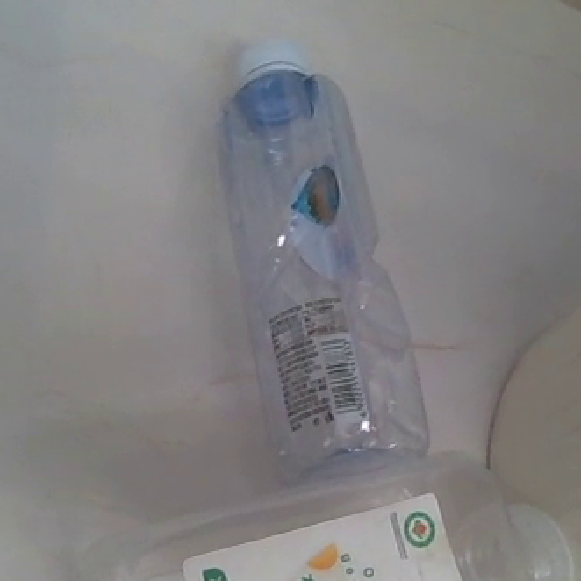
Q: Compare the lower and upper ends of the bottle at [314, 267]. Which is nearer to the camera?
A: The lower end
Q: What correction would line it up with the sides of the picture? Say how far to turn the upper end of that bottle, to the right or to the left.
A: Turn it to the right by 11°
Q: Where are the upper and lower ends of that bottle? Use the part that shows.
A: [272, 41] and [351, 470]
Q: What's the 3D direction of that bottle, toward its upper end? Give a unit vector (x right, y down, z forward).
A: (-0.13, -0.80, 0.59)
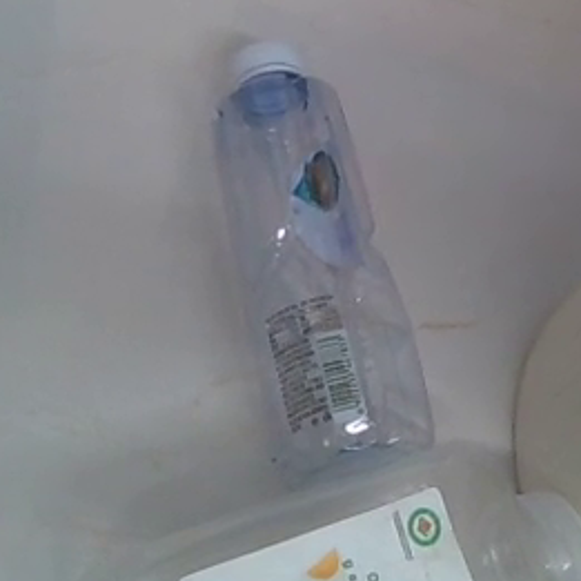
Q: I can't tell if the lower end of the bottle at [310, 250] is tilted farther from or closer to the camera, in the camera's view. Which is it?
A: Closer to the camera
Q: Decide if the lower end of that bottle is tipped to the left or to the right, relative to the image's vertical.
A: To the right
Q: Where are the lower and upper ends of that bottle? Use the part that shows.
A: [365, 465] and [257, 43]
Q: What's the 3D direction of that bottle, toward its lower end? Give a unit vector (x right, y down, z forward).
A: (0.20, 0.83, -0.53)
